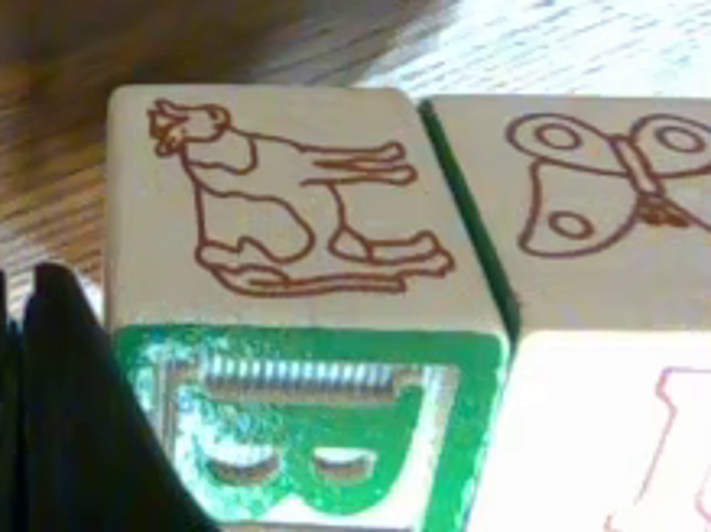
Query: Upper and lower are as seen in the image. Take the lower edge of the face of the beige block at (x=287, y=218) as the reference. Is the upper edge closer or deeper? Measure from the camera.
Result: Deeper
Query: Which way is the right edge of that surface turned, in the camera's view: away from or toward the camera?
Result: Away
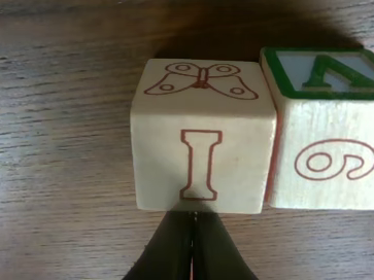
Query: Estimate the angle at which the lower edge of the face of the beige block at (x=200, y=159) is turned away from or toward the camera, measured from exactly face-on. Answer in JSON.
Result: {"direction": "away", "degrees": 39}
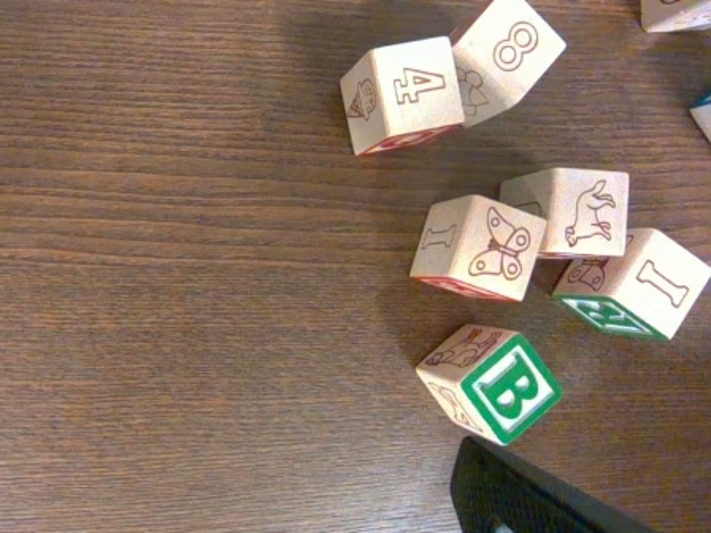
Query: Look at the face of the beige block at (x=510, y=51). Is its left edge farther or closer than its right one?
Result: Closer
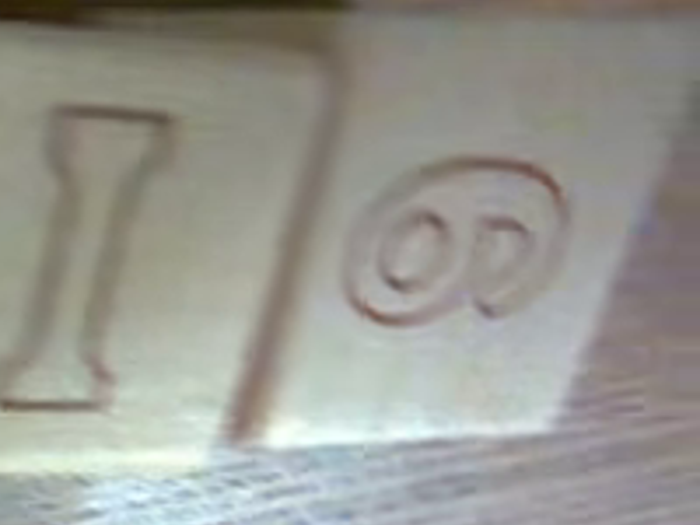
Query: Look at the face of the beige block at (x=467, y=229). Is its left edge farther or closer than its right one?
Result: Closer
